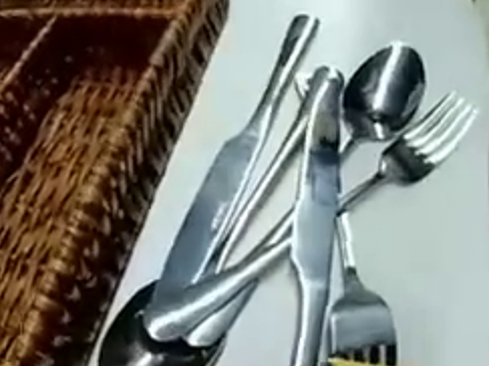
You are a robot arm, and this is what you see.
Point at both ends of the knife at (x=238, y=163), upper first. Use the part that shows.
(x=309, y=16) and (x=161, y=307)
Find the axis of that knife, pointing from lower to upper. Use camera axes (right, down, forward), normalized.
[0.38, -0.78, 0.49]
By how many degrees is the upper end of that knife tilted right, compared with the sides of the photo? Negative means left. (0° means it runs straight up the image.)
27
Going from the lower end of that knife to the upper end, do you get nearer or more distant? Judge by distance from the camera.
More distant
